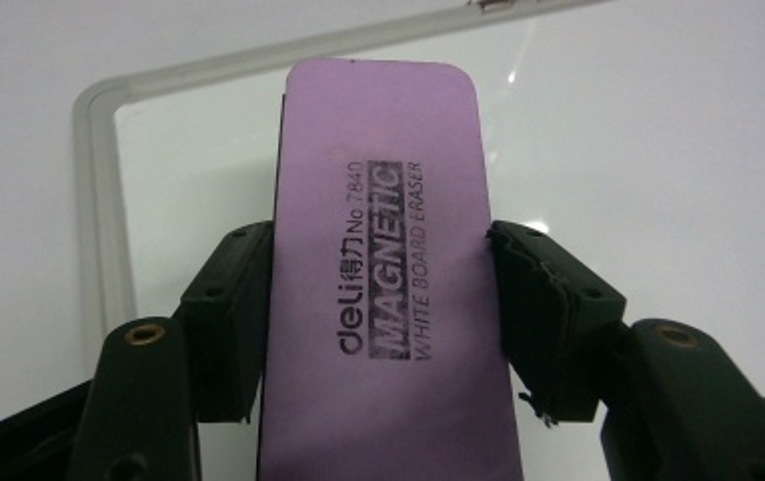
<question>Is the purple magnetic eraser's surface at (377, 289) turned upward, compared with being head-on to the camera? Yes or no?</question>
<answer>yes</answer>
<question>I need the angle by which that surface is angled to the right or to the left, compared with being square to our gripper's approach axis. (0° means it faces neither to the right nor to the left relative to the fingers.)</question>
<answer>3° right</answer>
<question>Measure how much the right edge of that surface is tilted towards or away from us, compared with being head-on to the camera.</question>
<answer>7° away</answer>
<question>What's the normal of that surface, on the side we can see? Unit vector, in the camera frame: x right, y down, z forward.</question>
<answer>x=0.12, y=-0.37, z=-0.92</answer>
